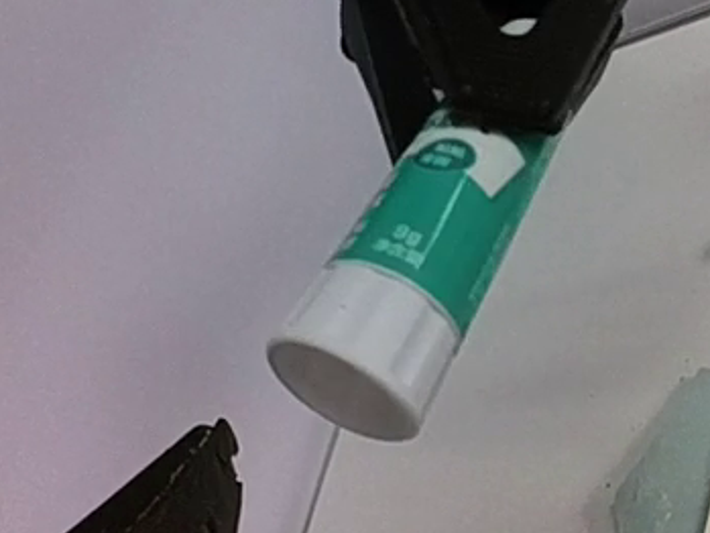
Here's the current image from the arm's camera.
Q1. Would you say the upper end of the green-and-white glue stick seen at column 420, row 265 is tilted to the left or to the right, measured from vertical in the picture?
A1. Right

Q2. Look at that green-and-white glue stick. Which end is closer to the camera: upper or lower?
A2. Lower

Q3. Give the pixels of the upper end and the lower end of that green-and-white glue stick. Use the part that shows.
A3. column 513, row 113 and column 327, row 418

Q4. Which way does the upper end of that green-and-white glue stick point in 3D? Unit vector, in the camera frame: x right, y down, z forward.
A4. [0.50, -0.74, 0.45]

